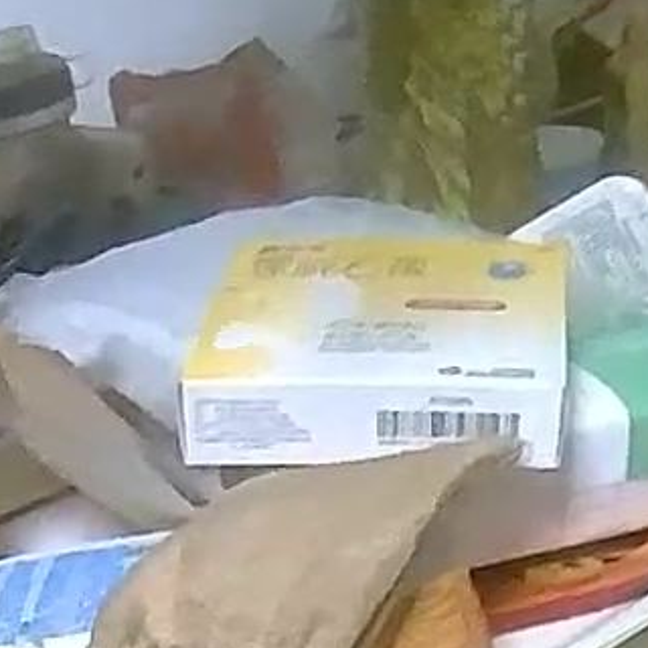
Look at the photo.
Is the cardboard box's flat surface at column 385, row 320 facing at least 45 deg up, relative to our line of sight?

yes

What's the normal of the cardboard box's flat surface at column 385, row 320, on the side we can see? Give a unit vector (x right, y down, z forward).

[-0.03, -0.89, -0.46]

